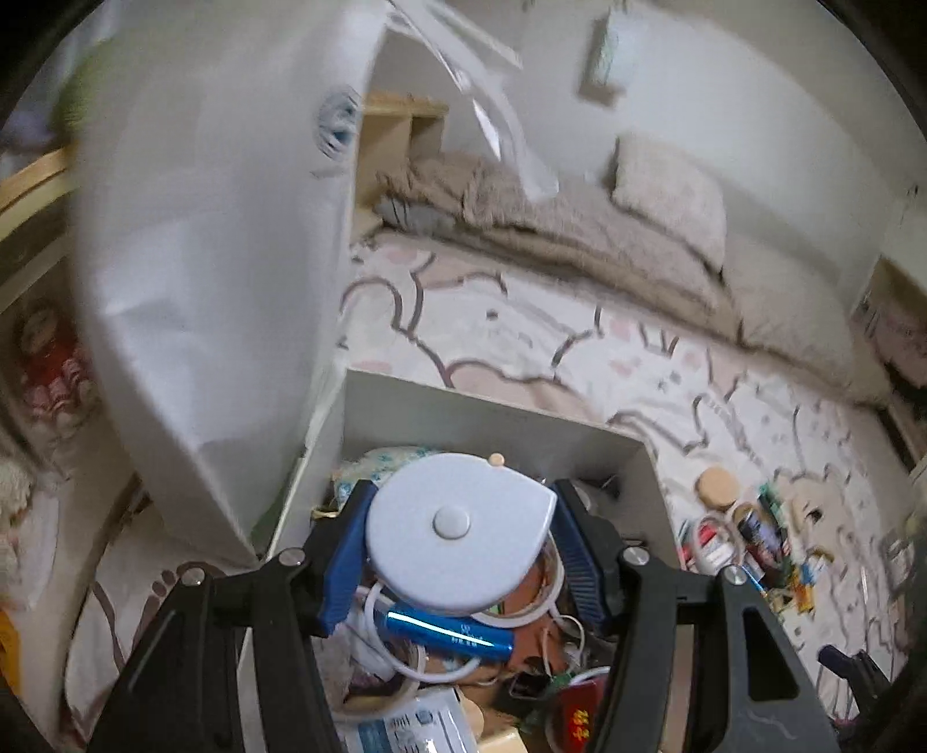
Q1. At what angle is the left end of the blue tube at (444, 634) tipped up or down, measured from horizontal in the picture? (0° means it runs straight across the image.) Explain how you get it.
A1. Ends: left (377, 613); right (513, 648)
Result: Up by 15°

